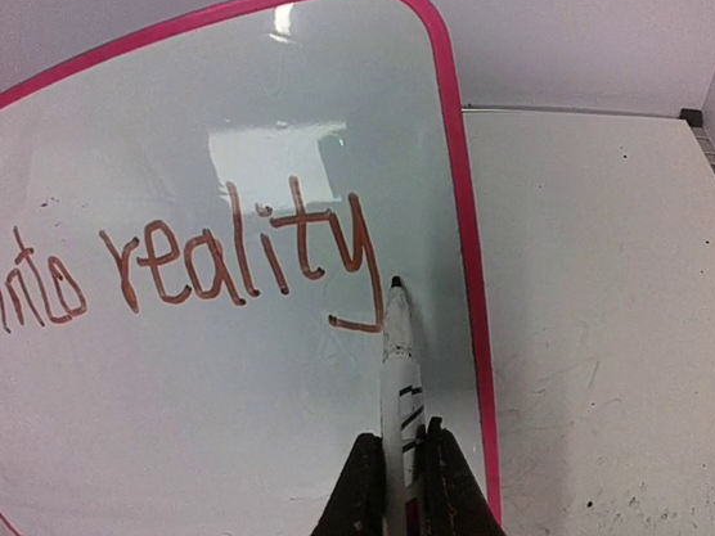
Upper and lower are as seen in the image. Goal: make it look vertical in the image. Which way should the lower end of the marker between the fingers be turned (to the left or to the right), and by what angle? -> turn it left by 2°
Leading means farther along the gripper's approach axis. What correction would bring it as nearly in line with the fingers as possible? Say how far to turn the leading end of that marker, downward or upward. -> 0°
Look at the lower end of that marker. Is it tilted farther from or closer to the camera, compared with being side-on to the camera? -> closer
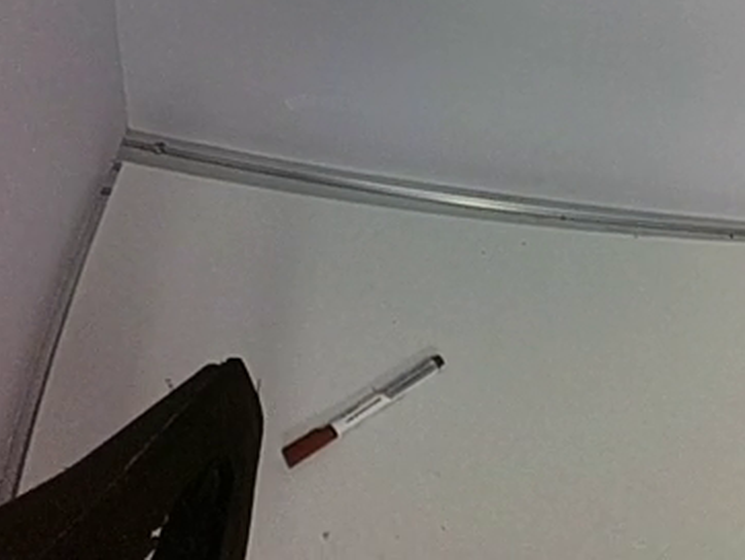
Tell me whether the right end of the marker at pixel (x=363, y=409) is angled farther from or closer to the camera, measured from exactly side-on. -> farther
